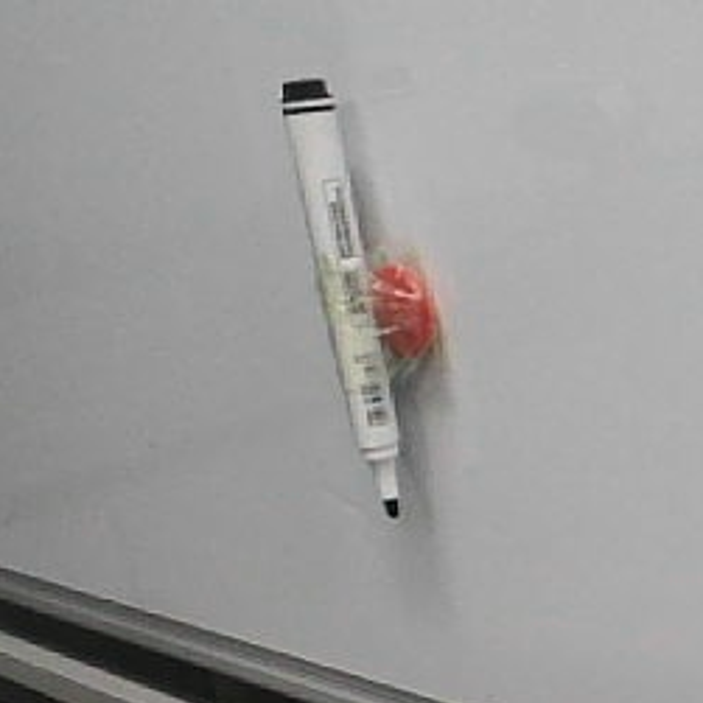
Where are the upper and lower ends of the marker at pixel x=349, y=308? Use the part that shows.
x=299, y=79 and x=394, y=517
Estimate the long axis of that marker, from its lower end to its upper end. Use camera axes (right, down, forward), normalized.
[-0.18, -0.96, -0.20]
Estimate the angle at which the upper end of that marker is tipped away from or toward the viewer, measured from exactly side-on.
10 deg toward
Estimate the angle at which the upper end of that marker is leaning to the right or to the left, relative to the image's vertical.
12 deg left
